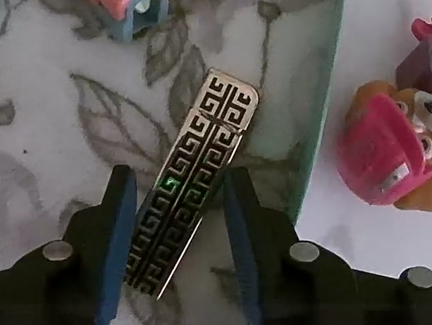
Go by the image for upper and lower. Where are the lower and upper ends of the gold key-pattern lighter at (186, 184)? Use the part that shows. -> (134, 289) and (235, 77)
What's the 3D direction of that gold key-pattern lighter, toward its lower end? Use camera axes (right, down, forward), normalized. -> x=-0.42, y=0.91, z=0.03
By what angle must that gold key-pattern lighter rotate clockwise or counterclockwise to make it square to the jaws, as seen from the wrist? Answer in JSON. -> {"turn": "CCW", "degrees": 27}
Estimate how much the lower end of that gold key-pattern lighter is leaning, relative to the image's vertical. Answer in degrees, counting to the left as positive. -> 26
